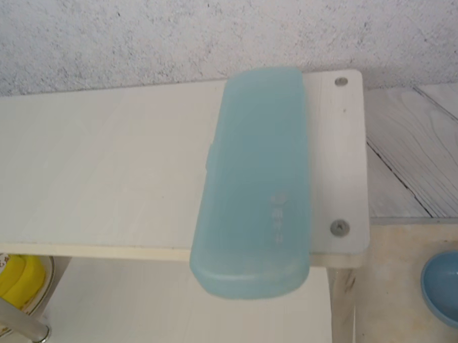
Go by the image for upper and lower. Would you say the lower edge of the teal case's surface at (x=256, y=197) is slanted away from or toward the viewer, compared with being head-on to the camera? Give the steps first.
Normal (right, down, forward): (-0.27, -0.68, -0.68)
Result: Toward the viewer.
